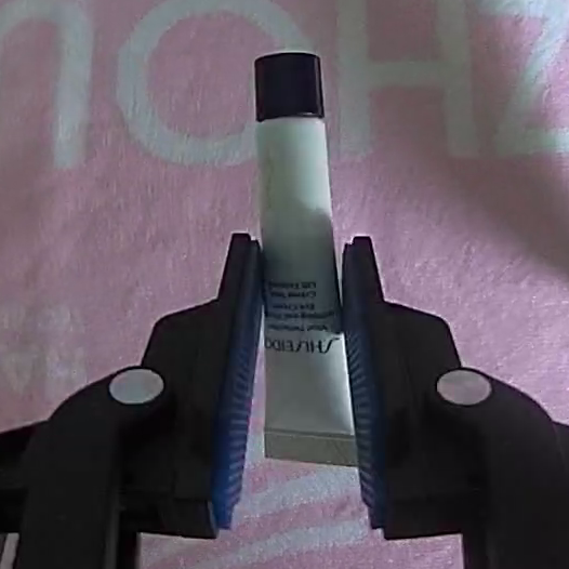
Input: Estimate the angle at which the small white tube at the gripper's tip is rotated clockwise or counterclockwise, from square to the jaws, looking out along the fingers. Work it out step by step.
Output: Ends: upper (286,52); lower (314,468)
Axis, lower to upper (right, down, forward): x=-0.07, y=-0.97, z=-0.22
Fingers: x=0.01, y=-0.51, z=0.86
Result: 4 deg counterclockwise
